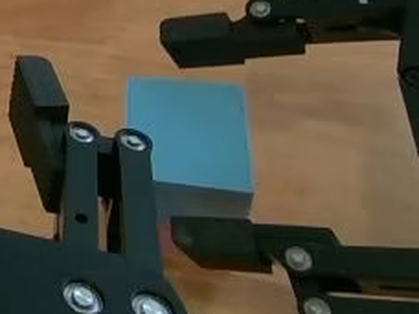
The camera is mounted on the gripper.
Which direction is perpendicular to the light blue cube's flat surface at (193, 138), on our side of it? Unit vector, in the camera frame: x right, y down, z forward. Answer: x=0.07, y=-0.44, z=-0.89
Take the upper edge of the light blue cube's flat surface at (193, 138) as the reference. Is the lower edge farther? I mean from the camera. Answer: no
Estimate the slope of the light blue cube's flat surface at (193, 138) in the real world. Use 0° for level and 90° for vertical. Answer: 2°
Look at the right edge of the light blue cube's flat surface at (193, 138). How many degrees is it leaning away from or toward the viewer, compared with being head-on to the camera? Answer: away by 3°
